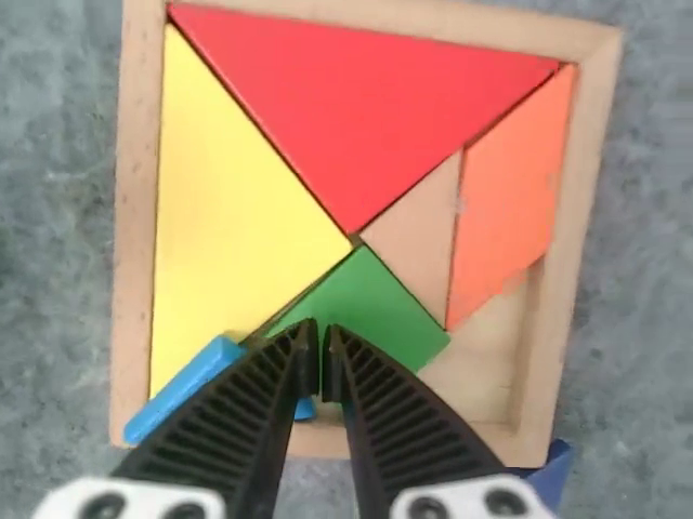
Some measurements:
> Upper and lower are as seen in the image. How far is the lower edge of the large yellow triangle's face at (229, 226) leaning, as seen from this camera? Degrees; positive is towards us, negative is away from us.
-3
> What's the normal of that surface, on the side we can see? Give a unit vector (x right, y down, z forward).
[0.06, 0.13, -0.99]
